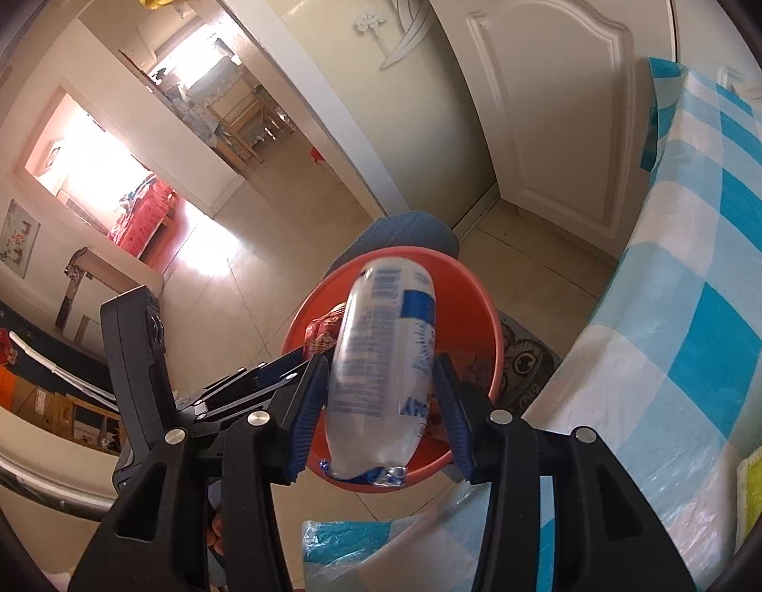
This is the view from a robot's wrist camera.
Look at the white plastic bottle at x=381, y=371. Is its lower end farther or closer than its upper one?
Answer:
Closer.
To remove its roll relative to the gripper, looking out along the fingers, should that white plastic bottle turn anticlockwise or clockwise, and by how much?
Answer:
Turn it anticlockwise by 12 deg.
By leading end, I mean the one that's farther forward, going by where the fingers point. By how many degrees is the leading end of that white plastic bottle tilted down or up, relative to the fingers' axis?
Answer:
Up by 48 deg.
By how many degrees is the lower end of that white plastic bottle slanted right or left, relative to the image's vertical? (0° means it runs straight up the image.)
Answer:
Left by 9 deg.
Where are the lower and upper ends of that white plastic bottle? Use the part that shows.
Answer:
x=362, y=483 and x=398, y=257
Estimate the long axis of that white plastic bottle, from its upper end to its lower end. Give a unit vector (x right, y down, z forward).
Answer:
x=-0.15, y=0.89, z=-0.43
